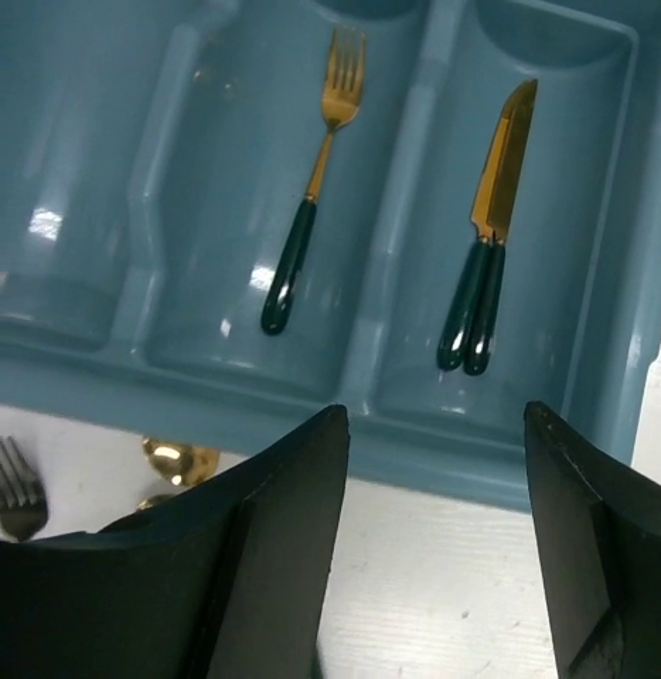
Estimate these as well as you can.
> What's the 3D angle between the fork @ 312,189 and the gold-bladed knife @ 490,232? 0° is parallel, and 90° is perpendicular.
4 deg
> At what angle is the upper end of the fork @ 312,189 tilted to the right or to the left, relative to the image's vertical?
Right by 17 deg
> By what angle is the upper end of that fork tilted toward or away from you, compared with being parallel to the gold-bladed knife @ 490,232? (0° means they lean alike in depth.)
Toward by 2 deg
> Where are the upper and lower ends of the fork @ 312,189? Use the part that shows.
360,32 and 269,334
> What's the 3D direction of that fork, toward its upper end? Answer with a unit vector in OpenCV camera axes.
[0.27, -0.96, 0.06]
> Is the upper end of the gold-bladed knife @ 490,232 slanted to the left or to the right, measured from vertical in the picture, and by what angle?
Right by 11 deg
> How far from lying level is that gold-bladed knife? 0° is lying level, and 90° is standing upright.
3 deg
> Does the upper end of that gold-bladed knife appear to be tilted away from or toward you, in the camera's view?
Away
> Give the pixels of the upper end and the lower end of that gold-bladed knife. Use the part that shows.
520,76 and 463,373
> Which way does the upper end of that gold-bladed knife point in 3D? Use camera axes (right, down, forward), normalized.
[0.21, -0.97, 0.09]
